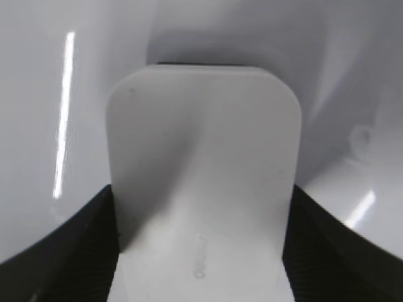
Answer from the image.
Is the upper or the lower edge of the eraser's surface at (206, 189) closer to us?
The upper edge
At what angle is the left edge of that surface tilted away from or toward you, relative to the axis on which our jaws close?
Away from me by 2°
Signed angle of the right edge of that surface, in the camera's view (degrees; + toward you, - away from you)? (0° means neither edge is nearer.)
0
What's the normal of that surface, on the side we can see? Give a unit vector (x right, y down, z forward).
x=-0.02, y=0.37, z=-0.93
